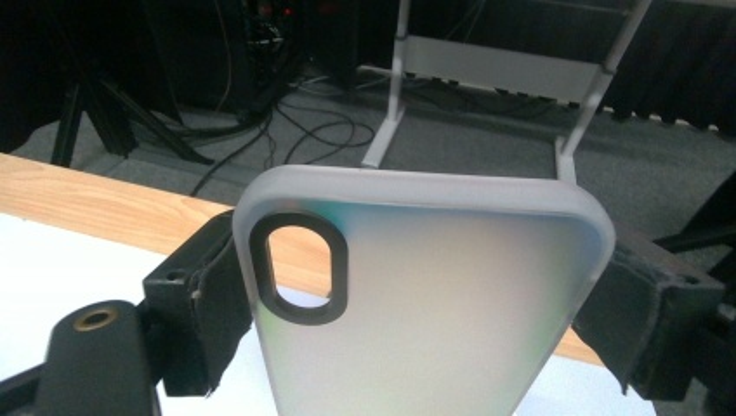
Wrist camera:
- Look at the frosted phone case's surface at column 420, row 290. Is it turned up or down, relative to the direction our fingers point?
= down
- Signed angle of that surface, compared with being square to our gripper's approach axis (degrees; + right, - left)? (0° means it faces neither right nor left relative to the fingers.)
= -2
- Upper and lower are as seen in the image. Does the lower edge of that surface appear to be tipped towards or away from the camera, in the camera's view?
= away
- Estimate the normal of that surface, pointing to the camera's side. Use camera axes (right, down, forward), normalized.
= [-0.04, 0.55, -0.84]
